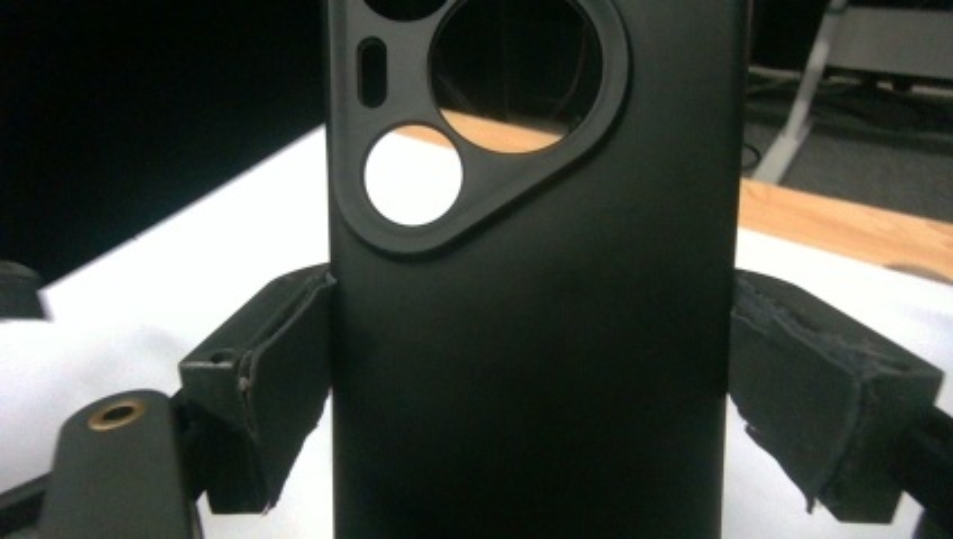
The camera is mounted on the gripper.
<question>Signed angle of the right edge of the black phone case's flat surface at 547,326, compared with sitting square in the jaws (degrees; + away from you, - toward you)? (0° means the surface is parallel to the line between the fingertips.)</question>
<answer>-3</answer>
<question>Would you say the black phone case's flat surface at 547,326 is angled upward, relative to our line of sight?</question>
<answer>No.</answer>
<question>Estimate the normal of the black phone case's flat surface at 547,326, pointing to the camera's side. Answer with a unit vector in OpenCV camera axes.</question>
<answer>x=-0.04, y=0.12, z=-0.99</answer>
